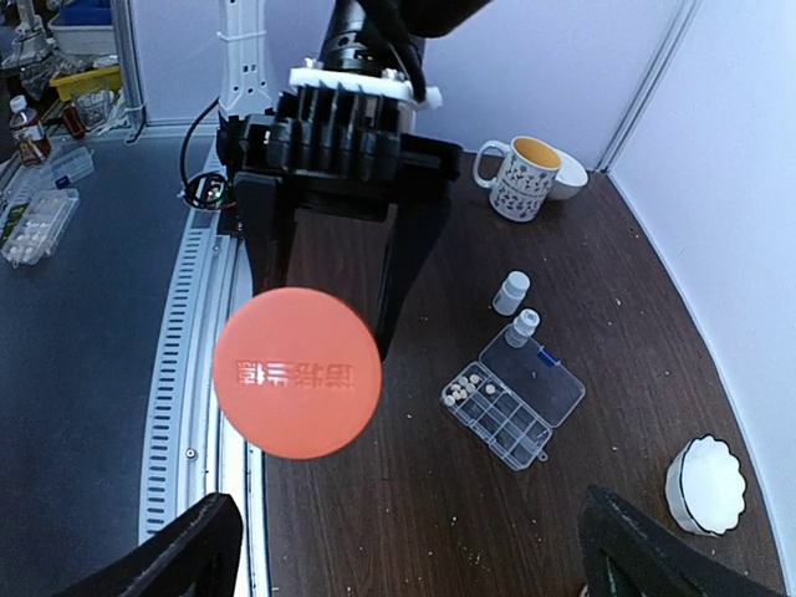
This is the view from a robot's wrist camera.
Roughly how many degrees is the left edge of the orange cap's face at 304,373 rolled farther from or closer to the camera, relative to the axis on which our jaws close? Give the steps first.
Normal (right, down, forward): x=0.10, y=-0.08, z=-0.99
Line between the fingertips: x=1.00, y=-0.02, z=-0.03
Result: 8° closer
